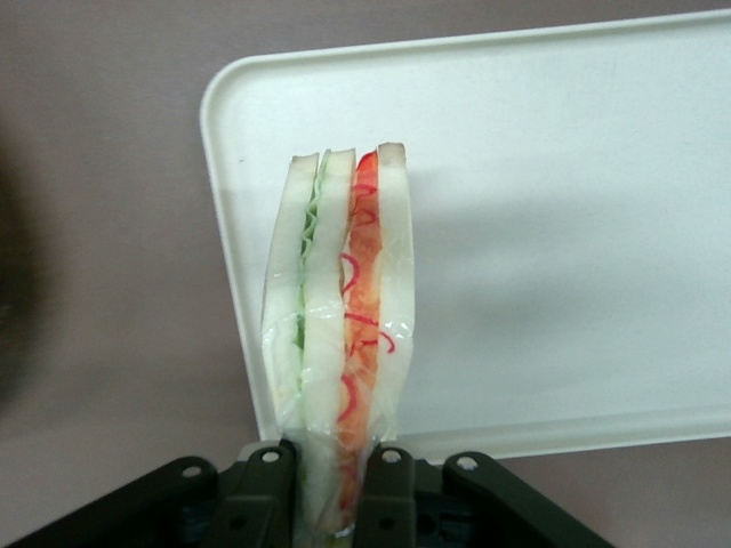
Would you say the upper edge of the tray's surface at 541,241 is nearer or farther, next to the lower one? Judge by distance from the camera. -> Nearer
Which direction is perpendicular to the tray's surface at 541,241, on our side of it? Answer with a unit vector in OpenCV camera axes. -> (0.02, 0.27, -0.96)
